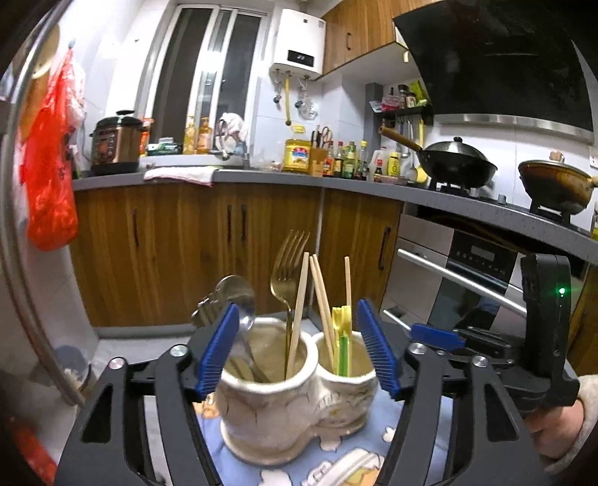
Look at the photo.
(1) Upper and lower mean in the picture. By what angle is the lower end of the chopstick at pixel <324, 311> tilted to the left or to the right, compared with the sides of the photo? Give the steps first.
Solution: Ends: lower <334, 368>; upper <313, 254>
Result: 11 degrees right
